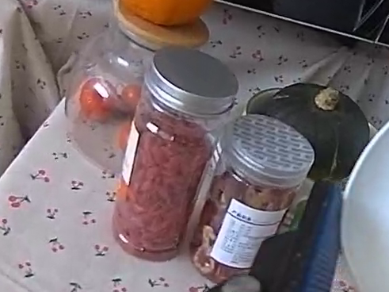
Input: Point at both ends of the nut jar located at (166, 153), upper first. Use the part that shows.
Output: (198, 51) and (141, 257)
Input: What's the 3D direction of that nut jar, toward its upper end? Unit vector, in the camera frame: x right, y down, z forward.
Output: (0.28, -0.81, -0.51)
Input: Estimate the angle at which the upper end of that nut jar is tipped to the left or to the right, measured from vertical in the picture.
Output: Right by 15 degrees.
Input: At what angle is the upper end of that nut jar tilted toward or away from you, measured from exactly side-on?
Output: Toward by 35 degrees.
